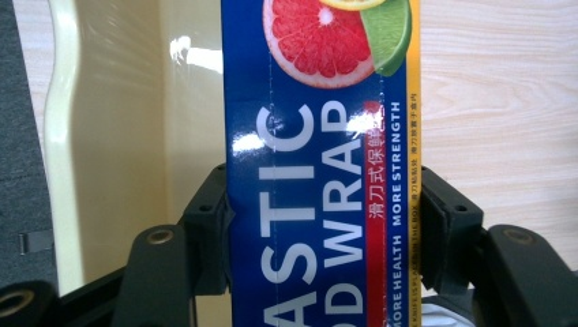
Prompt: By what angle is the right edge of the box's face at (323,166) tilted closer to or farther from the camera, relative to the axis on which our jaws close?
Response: Farther by 1 deg.

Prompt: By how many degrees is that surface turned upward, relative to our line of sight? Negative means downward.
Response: -2

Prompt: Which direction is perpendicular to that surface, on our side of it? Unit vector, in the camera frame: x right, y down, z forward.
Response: x=0.02, y=0.03, z=-1.00

